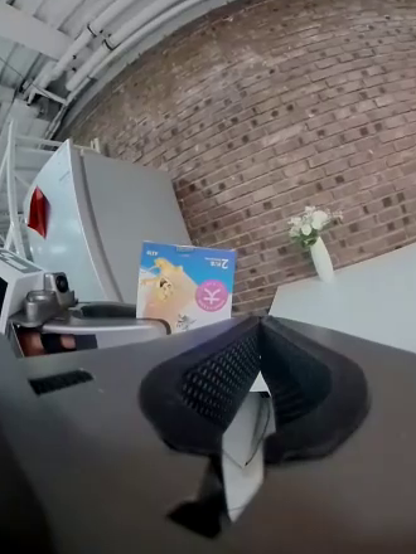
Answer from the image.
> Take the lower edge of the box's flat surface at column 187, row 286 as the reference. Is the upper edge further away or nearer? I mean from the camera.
Nearer.
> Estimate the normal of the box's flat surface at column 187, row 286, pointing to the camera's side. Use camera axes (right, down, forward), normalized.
[0.03, 0.17, -0.98]
